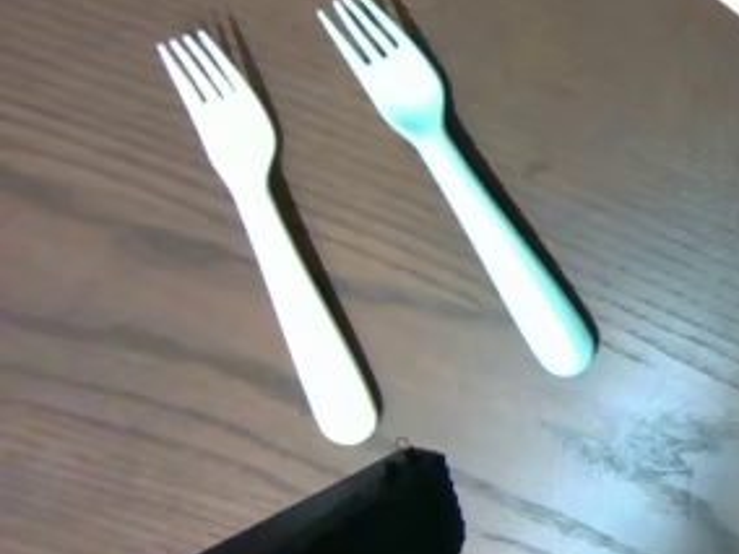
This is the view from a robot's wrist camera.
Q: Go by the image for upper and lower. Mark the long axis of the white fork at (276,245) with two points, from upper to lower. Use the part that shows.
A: (197,32) and (352,445)
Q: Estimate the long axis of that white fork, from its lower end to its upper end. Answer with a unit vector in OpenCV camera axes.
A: [-0.32, -0.95, -0.02]
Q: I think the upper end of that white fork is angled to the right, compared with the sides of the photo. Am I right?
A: Nope.
